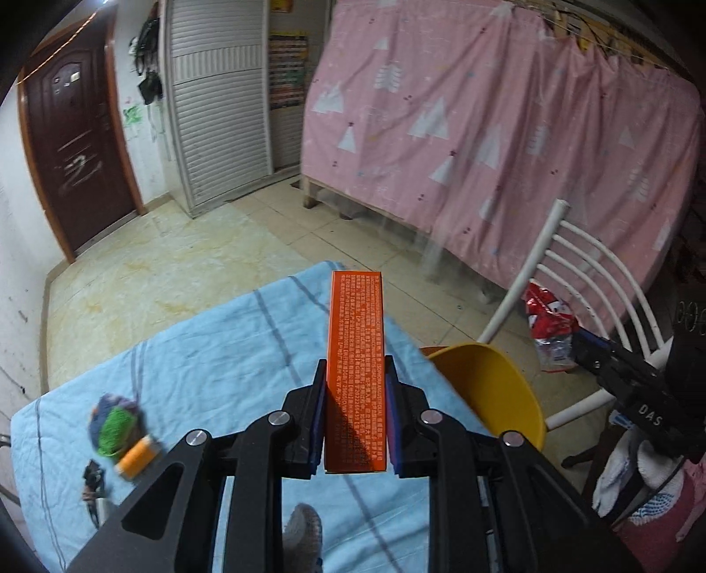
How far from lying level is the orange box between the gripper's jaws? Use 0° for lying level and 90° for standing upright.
11 degrees
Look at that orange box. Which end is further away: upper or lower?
upper
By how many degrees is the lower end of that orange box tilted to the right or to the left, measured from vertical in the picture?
0 degrees
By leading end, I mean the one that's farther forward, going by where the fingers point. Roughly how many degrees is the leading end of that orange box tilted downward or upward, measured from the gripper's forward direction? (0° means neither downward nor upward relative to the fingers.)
45 degrees up
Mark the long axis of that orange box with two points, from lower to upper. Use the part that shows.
(354, 473) and (356, 271)
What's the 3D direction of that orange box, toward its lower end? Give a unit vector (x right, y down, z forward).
[-0.01, 0.85, -0.53]
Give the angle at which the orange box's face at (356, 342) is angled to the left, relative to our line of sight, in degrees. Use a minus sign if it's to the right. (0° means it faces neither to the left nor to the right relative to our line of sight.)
0
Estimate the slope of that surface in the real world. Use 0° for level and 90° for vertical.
11 degrees
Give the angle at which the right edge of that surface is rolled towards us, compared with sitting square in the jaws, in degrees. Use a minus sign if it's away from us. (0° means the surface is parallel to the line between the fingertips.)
1
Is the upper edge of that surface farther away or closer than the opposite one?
farther away
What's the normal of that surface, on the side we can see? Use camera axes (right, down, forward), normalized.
[-0.01, -0.55, -0.84]
